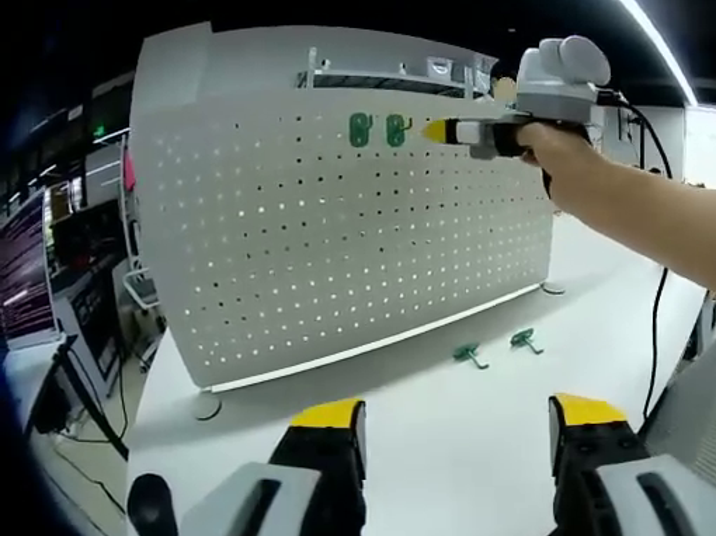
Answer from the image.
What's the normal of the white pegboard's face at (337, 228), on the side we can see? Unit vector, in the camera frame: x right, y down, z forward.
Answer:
[0.32, 0.28, -0.90]
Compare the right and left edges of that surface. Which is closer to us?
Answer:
Left
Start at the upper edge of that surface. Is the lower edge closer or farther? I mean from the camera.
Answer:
Farther
